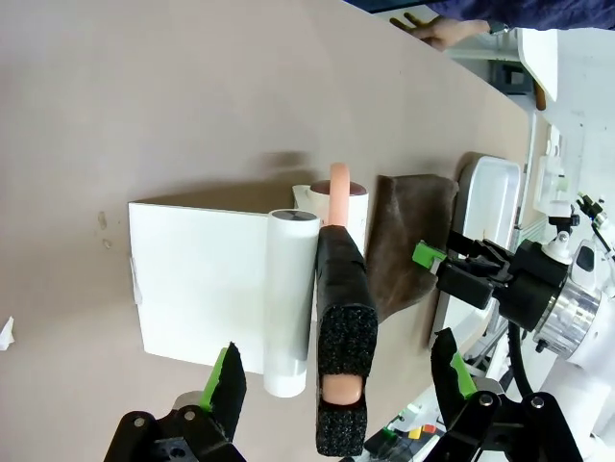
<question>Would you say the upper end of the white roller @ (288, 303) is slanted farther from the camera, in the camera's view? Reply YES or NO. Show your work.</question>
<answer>Ends: upper (293, 210); lower (284, 397)
Axis, lower to upper (right, down, forward): (0.06, -0.96, -0.27)
Result: NO</answer>
